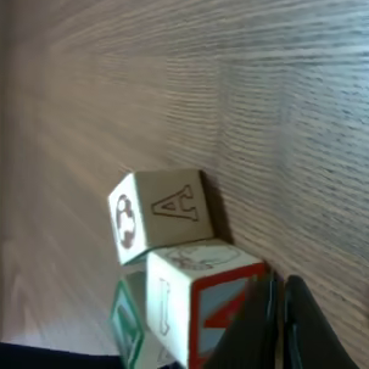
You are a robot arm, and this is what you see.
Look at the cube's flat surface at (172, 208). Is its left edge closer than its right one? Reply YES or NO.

YES

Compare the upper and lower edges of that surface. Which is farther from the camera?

The upper edge.

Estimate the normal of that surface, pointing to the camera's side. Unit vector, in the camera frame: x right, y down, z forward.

x=0.39, y=-0.37, z=-0.84

